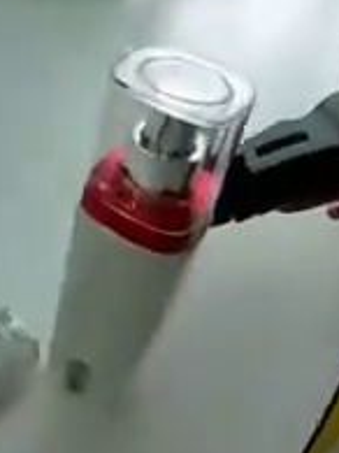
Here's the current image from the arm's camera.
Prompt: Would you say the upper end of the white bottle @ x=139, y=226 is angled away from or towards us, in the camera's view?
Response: Towards us.

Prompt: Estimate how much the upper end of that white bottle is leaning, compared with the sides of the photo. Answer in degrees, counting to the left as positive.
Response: -19

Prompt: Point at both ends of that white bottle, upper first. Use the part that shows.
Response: x=196, y=56 and x=77, y=392

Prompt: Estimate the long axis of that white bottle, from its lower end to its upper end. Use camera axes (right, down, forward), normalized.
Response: x=0.29, y=-0.76, z=-0.58

